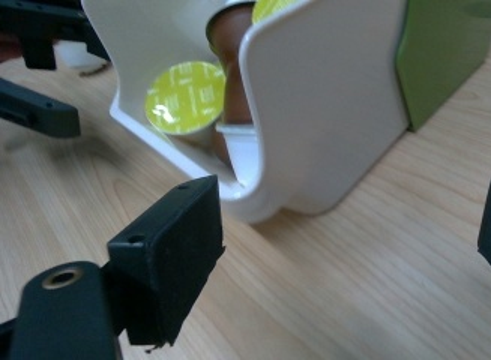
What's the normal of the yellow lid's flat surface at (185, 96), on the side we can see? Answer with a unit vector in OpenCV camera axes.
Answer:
(-0.26, -0.38, -0.89)
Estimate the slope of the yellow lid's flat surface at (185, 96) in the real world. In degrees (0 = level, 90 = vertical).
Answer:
22 deg
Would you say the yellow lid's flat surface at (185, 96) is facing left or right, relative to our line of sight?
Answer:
left
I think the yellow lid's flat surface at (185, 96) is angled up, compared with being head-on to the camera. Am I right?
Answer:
yep
